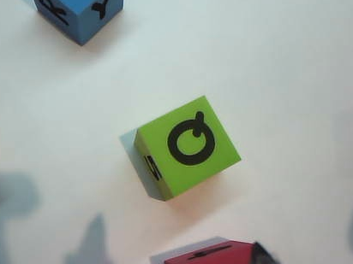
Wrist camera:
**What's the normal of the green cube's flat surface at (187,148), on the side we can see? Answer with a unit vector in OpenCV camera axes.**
[0.16, -0.21, -0.96]

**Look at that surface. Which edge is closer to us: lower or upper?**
Lower.

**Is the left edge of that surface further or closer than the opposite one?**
Closer.

